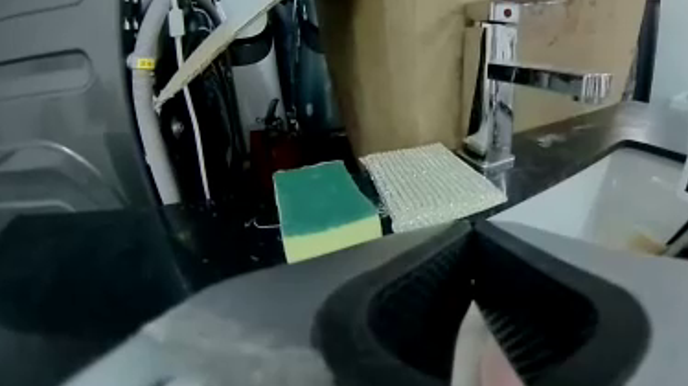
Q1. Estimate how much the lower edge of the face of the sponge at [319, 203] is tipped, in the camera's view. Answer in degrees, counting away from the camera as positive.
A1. -56

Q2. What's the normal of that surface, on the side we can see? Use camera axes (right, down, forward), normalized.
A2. [-0.12, -0.84, -0.53]

